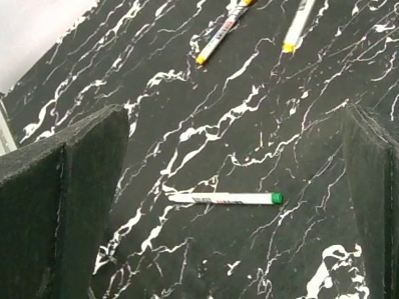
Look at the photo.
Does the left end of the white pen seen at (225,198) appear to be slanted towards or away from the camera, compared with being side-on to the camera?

away

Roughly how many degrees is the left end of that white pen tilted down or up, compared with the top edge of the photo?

up by 1°

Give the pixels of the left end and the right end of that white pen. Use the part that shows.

(167,197) and (282,199)

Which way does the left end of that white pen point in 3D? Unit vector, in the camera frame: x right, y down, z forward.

x=-0.85, y=0.02, z=0.53

